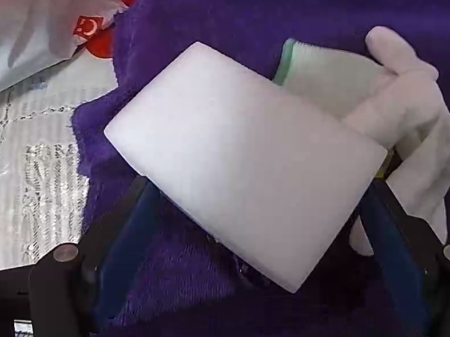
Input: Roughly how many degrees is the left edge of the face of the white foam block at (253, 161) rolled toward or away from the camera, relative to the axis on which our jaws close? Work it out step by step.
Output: Normal (right, down, forward): (-0.04, -0.26, -0.96)
Line between the fingertips: (1.00, 0.01, -0.08)
Result: toward by 2 deg
